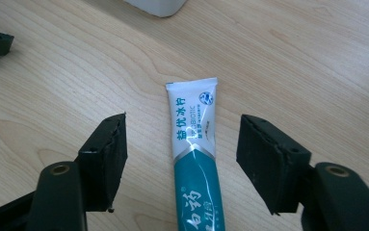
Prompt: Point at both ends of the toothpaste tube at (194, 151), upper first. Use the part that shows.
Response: (187, 80) and (201, 230)

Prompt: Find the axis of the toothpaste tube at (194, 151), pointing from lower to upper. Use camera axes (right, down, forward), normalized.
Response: [-0.07, -0.93, 0.37]

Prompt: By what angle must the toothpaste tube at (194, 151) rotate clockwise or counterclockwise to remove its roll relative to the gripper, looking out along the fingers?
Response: Turn it clockwise by 3°.

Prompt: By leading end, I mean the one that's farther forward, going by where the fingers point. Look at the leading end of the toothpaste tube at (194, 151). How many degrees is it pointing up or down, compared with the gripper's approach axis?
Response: Up by 50°.

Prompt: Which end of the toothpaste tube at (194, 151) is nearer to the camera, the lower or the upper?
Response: Lower.

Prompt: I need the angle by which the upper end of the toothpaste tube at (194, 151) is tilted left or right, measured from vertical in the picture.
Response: Left by 5°.

